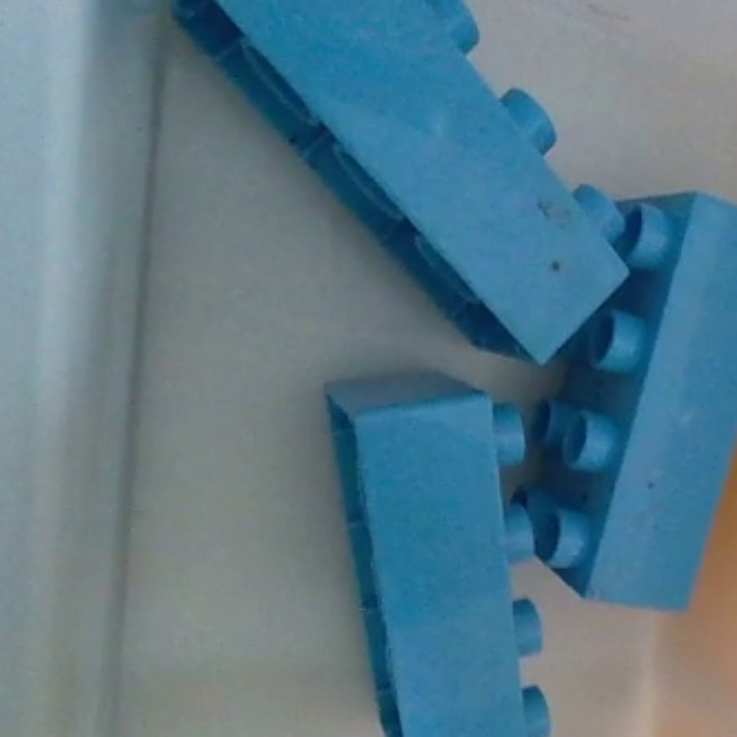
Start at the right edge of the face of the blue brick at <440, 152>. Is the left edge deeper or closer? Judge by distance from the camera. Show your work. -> Normal (right, down, forward): x=0.12, y=0.14, z=-0.98
Result: Closer.
